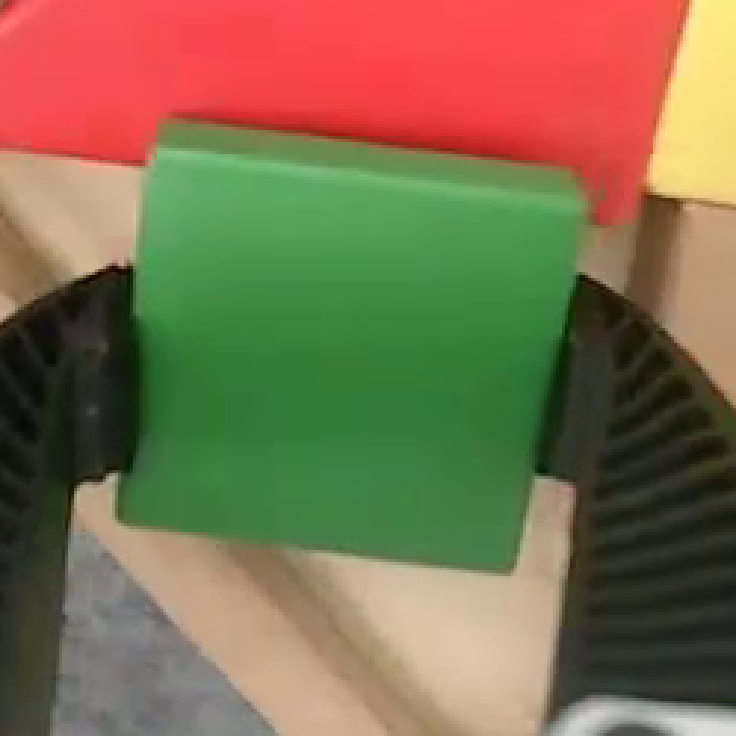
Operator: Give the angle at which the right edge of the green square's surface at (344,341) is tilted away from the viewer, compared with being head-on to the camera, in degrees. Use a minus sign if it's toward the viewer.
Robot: 1
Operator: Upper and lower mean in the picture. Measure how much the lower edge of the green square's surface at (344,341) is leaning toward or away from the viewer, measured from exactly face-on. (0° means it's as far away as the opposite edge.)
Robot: 26° away
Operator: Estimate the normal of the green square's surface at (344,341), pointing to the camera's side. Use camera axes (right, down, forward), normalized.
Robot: [0.03, 0.46, -0.89]
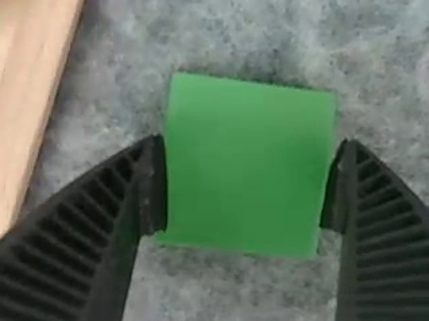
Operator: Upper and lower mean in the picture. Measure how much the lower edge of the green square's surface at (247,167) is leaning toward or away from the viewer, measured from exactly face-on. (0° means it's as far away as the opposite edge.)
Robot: 11° away
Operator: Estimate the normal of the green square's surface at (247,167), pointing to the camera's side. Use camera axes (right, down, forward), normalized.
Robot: [0.07, 0.18, -0.98]
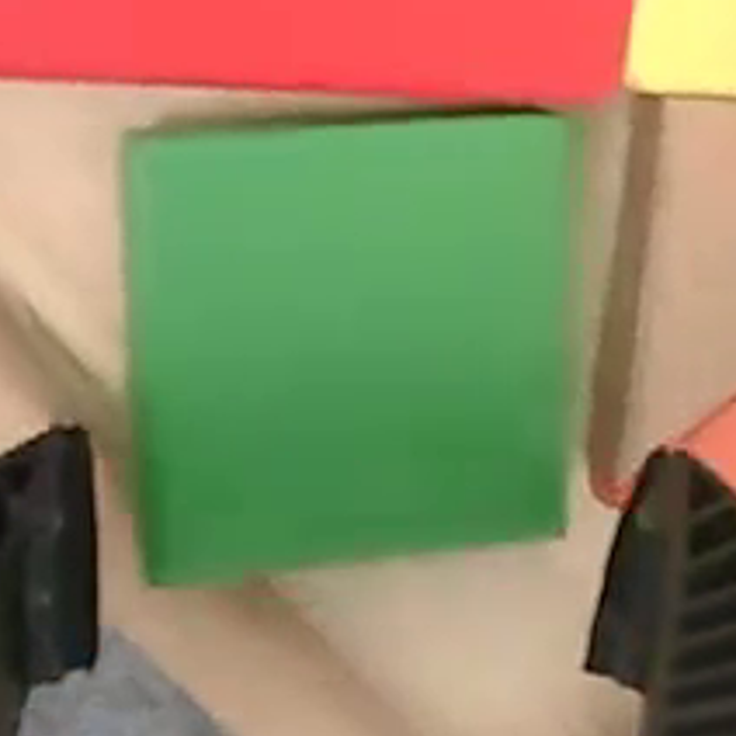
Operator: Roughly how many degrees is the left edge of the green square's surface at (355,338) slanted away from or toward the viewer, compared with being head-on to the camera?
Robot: 11° toward
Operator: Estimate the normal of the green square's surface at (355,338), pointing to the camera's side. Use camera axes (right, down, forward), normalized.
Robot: [0.19, 0.33, -0.92]
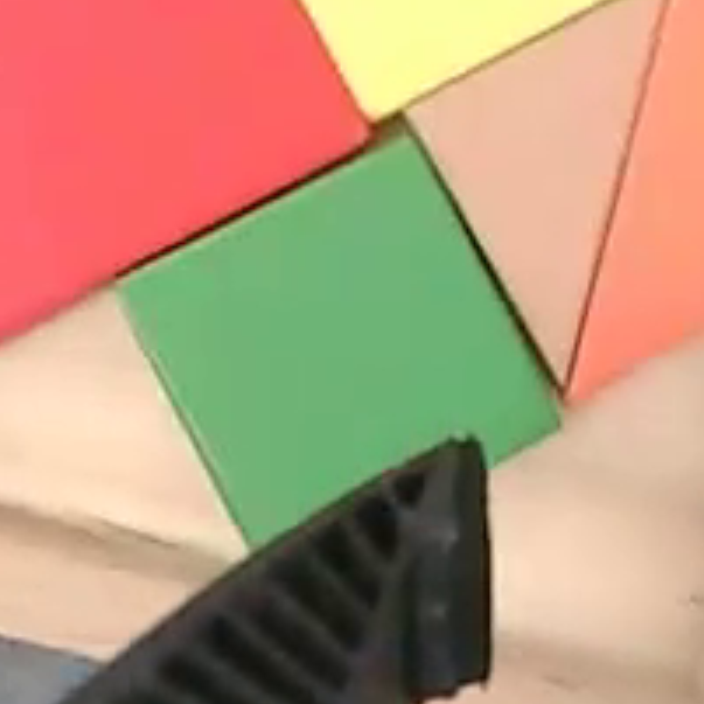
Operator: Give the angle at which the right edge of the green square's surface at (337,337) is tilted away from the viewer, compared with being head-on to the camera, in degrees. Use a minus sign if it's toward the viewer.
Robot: -3
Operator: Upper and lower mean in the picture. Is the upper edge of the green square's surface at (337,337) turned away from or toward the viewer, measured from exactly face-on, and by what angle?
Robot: 3° away
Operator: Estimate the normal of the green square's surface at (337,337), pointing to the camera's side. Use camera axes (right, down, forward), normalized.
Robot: [-0.04, -0.04, -1.00]
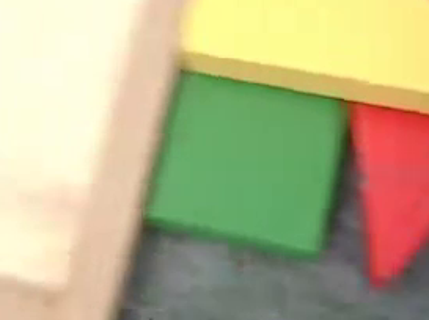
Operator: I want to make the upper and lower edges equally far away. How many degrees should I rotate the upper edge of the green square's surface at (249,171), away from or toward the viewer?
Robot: turn it 25° toward the viewer
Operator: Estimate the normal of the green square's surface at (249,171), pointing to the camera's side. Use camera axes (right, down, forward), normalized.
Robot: [-0.02, -0.44, -0.90]
